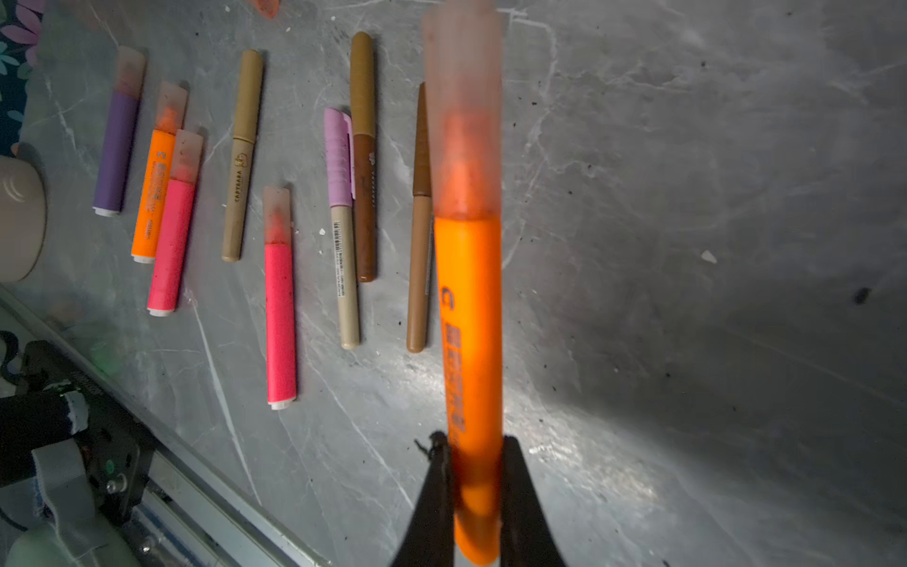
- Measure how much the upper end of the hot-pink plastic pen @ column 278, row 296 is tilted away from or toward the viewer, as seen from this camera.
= away by 3 degrees
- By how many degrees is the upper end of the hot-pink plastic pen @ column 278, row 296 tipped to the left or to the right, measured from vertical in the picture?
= left by 2 degrees
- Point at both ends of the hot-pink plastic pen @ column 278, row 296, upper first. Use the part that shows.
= column 275, row 187 and column 282, row 408
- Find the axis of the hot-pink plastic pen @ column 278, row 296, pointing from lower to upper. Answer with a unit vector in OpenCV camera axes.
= (-0.08, -1.00, 0.06)
